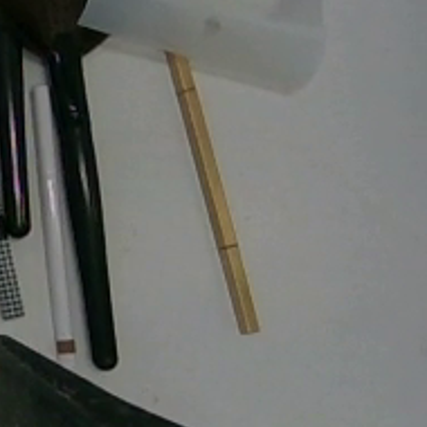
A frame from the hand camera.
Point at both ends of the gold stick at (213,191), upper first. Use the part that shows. (176,52) and (250,334)
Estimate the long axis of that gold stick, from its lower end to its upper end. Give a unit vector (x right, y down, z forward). [-0.23, -0.97, -0.01]
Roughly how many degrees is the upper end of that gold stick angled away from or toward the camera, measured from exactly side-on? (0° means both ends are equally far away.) 1 degree away.
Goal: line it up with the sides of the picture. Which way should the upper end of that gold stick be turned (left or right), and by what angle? Turn it 15 degrees right.
